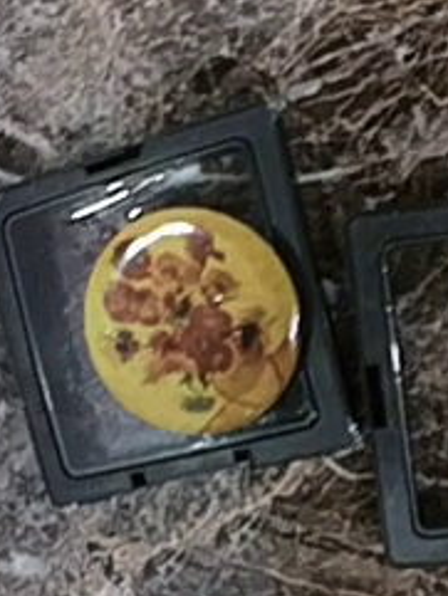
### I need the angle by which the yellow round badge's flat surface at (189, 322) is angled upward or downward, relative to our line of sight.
12° down

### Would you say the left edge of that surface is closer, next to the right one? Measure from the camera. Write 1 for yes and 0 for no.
0

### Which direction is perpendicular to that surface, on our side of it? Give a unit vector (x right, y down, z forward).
(-0.28, 0.17, -0.95)

